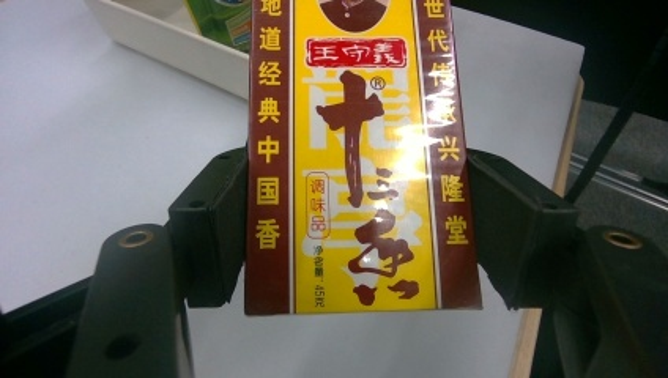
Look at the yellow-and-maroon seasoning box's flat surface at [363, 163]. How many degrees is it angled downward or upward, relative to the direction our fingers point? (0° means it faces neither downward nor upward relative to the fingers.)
Upward by 30 degrees.
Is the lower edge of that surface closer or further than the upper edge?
Closer.
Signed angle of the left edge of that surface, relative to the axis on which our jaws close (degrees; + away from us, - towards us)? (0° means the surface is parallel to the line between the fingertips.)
-2
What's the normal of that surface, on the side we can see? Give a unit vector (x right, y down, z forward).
x=0.04, y=-0.21, z=-0.98
